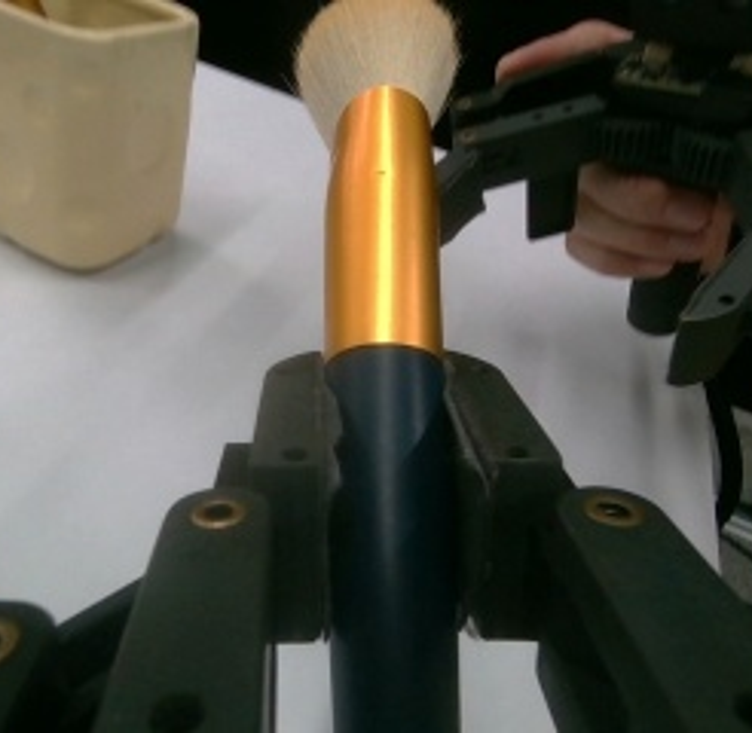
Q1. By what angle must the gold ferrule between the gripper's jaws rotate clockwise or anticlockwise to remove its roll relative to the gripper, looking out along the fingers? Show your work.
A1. Ends: upper x=385, y=86; lower x=383, y=355
Axis, lower to upper (right, down, forward): (0.01, -0.93, 0.38)
Fingers: (-0.09, -0.30, 0.95)
Result: Turn it anticlockwise by 3°

